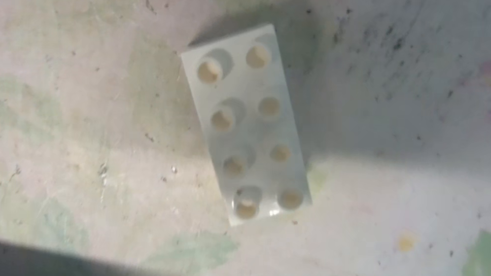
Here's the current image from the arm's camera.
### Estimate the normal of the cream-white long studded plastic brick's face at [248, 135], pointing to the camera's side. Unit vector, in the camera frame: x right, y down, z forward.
x=0.16, y=0.31, z=-0.94

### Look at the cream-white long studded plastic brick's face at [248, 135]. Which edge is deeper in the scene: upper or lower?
The lower edge.

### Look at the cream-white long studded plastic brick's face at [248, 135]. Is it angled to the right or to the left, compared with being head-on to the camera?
To the right.

